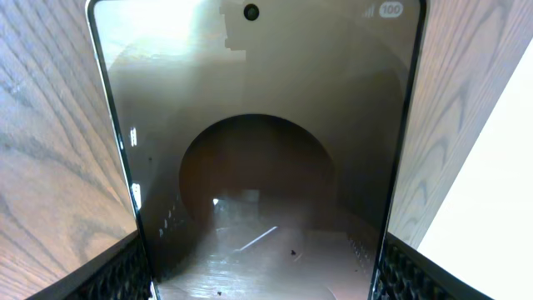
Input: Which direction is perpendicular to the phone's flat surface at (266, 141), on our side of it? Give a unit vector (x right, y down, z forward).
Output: [-0.03, 0.37, -0.93]
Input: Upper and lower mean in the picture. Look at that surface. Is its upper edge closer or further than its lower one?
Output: Closer
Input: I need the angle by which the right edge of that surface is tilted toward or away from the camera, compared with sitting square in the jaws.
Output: 1 degree toward
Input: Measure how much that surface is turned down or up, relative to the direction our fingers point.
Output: 4 degrees up
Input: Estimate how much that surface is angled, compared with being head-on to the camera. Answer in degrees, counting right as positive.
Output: -2
